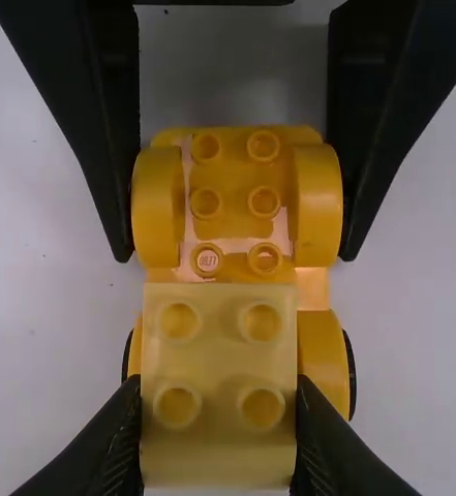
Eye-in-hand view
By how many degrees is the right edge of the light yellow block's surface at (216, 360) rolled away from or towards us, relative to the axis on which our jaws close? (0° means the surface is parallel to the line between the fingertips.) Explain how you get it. Normal (right, down, forward): x=-0.01, y=-0.13, z=-0.99
Line between the fingertips: x=1.00, y=-0.01, z=0.04
Result: towards us by 2°
